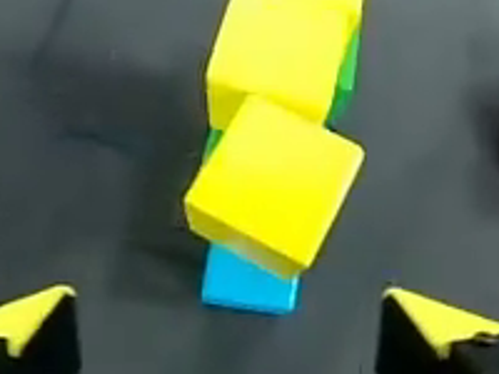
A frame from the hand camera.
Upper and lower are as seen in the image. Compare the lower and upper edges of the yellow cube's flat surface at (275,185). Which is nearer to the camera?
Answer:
lower
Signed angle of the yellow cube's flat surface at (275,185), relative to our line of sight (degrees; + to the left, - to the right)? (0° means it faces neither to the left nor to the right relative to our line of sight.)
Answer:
-6
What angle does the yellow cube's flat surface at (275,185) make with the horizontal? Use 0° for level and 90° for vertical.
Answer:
1 deg
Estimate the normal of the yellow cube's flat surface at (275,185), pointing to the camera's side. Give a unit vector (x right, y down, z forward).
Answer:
(0.06, -0.30, -0.95)
